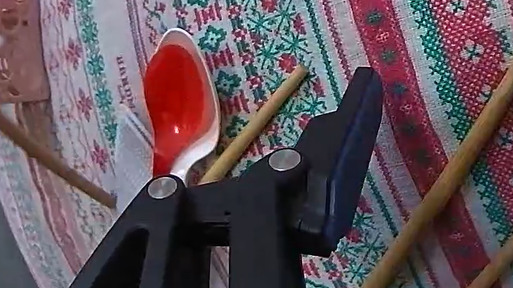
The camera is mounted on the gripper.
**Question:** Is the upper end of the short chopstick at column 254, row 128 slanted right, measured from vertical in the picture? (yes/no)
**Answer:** yes

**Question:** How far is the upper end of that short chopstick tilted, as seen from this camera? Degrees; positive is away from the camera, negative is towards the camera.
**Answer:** -37

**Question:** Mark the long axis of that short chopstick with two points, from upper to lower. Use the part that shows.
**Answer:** column 305, row 68 and column 205, row 188

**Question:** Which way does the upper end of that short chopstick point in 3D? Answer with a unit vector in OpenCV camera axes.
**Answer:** x=0.53, y=-0.60, z=-0.60

